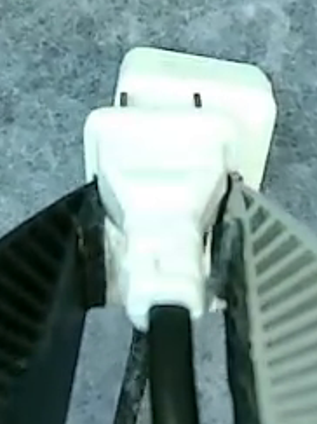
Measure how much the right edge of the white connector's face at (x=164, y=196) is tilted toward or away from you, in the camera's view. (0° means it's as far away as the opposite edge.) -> 1° toward.
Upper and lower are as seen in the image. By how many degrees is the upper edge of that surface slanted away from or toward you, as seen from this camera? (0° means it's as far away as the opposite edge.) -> 30° away.
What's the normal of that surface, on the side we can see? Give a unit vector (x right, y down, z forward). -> [-0.02, -0.49, -0.87]
